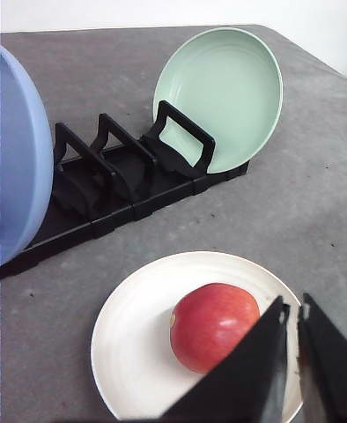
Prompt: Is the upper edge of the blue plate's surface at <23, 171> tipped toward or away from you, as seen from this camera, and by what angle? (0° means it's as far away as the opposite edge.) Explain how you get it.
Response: Normal (right, down, forward): x=-0.81, y=0.07, z=-0.59
Result: 3° toward.

